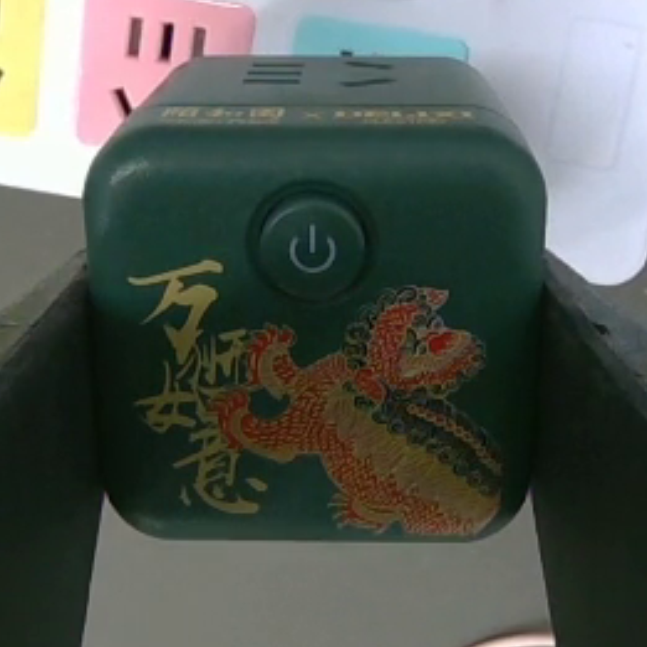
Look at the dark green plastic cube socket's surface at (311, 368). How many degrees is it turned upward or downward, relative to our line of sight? 25° downward
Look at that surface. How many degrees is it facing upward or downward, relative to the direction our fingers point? 38° upward
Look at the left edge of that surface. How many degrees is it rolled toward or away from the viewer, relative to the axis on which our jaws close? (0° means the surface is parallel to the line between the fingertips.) 1° away from the viewer
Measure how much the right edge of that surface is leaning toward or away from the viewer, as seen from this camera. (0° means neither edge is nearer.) 2° toward the viewer
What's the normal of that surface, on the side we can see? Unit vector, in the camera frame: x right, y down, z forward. x=-0.02, y=0.39, z=-0.92
